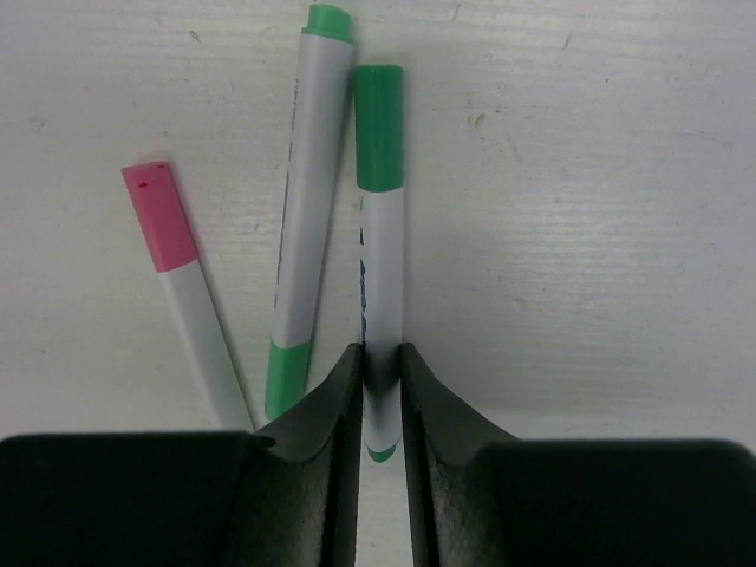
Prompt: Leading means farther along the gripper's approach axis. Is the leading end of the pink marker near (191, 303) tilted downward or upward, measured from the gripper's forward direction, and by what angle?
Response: upward by 64 deg

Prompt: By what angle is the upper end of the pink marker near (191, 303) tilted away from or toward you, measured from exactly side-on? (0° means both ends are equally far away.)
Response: toward me by 21 deg

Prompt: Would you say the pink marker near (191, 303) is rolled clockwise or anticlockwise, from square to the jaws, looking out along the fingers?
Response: anticlockwise

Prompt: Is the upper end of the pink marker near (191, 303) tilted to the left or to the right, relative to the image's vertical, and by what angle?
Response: to the left by 19 deg

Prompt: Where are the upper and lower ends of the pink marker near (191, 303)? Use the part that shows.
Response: (142, 164) and (238, 435)

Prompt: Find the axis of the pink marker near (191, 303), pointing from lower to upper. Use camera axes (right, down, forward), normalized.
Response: [-0.16, -0.91, -0.38]

